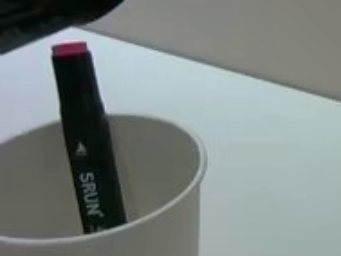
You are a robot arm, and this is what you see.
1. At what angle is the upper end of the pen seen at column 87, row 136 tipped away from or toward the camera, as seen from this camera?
2° toward.
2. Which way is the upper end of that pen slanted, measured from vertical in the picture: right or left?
Left.
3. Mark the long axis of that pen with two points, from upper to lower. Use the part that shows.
column 69, row 42 and column 105, row 229
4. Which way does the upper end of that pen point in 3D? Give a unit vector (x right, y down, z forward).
[-0.18, -0.98, -0.04]
